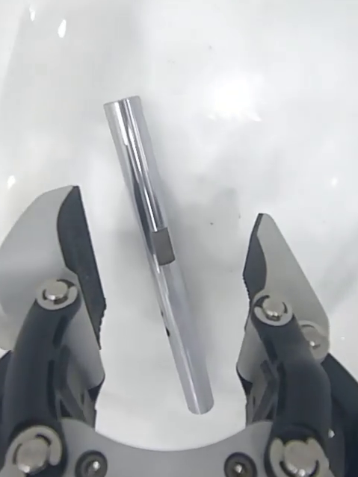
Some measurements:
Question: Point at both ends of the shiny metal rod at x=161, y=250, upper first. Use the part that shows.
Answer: x=120, y=100 and x=204, y=412

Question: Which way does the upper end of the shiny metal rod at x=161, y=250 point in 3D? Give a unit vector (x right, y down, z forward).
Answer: (-0.22, -0.91, -0.35)

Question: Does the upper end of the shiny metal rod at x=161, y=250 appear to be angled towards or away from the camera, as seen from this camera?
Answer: towards

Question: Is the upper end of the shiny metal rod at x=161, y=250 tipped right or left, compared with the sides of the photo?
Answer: left

